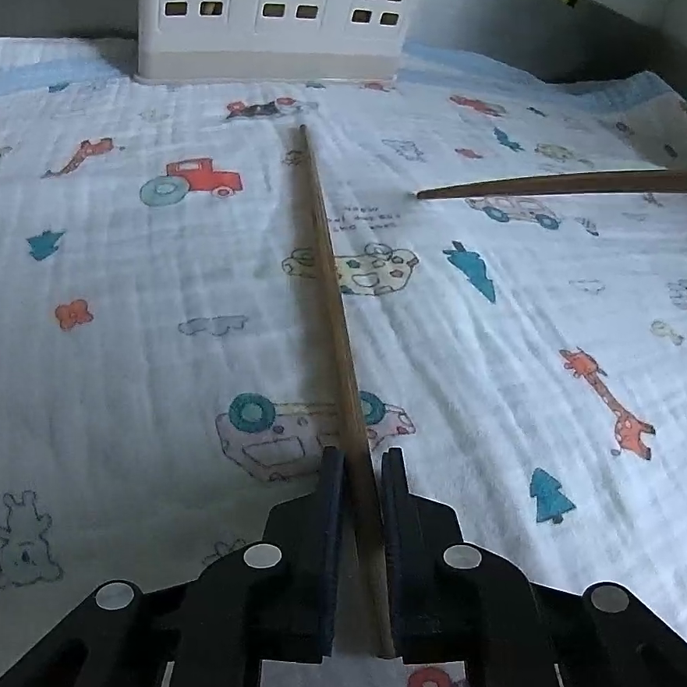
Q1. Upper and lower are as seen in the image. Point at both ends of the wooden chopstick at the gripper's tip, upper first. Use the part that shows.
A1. (x=306, y=125) and (x=391, y=657)

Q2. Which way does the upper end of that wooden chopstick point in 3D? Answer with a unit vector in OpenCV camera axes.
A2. [-0.13, -0.79, 0.60]

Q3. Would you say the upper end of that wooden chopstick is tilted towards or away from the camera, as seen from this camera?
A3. away

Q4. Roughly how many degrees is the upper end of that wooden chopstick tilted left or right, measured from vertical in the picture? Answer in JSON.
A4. {"direction": "left", "degrees": 9}

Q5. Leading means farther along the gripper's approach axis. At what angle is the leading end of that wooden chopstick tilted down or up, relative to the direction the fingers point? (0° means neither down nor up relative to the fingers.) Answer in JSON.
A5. {"direction": "up", "degrees": 37}

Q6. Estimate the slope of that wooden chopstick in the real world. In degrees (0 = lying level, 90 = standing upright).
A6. 0°

